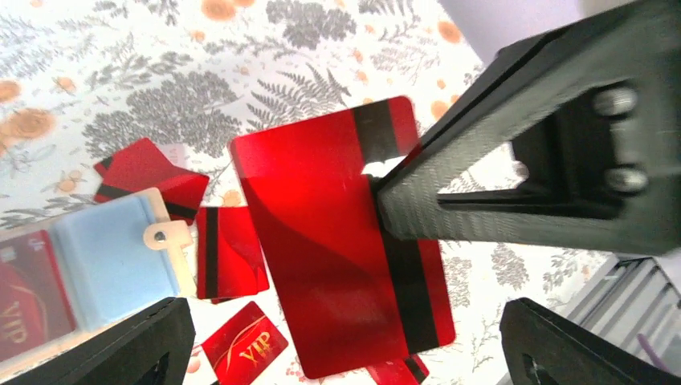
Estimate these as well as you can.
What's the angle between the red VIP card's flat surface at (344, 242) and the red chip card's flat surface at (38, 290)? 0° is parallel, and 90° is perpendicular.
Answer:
33 deg
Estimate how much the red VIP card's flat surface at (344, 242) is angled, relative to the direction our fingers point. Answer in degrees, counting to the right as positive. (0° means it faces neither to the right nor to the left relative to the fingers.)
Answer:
5
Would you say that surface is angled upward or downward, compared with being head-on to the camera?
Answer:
Down
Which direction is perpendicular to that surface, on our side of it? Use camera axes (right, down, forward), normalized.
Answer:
(0.06, 0.19, -0.98)
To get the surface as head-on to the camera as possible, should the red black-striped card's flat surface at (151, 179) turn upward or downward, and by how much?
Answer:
Turn it 24 deg down
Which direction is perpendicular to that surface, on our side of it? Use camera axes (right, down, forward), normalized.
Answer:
(0.35, -0.37, -0.86)
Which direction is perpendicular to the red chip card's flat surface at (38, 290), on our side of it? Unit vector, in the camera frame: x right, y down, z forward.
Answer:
(0.31, -0.32, -0.89)
